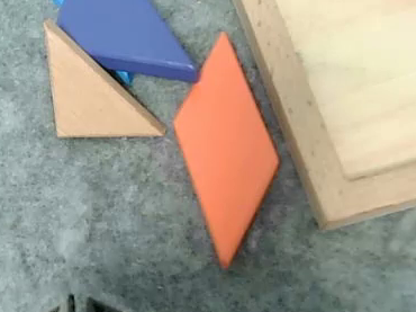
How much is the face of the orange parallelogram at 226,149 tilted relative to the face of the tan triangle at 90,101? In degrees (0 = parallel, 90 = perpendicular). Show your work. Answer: Normal (right, down, forward): (-0.30, -0.35, -0.89)
Other normal: (0.04, 0.04, -1.00)
Result: 31 degrees
